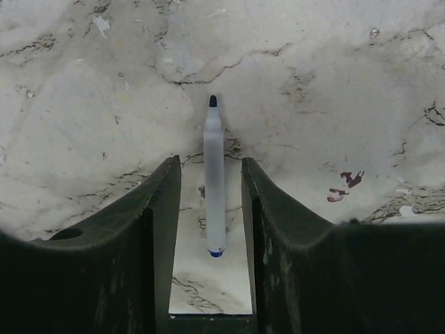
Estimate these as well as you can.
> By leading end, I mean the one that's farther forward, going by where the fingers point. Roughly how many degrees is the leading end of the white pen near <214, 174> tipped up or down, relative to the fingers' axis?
Up by 64 degrees.
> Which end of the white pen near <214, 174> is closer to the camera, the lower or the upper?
The upper end.
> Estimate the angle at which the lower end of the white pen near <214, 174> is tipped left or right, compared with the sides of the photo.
Right by 1 degree.
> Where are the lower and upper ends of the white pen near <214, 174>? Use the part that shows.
<215, 257> and <213, 95>
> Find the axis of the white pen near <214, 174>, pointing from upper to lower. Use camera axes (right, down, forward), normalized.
x=0.00, y=0.86, z=0.51
